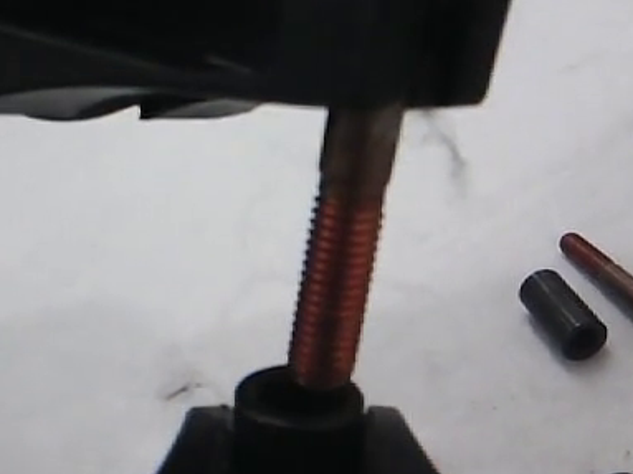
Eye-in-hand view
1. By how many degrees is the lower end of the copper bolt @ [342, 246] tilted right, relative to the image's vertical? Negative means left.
-10
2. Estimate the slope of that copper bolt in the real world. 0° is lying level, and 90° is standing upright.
62 degrees
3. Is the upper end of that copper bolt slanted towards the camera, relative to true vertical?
no
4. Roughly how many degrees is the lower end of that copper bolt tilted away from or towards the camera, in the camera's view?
24 degrees away from the camera
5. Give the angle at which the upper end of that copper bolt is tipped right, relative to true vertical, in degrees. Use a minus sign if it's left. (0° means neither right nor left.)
26
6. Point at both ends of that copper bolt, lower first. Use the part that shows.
[316, 389] and [369, 101]
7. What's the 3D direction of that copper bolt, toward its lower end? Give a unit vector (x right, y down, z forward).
x=-0.15, y=0.91, z=0.38
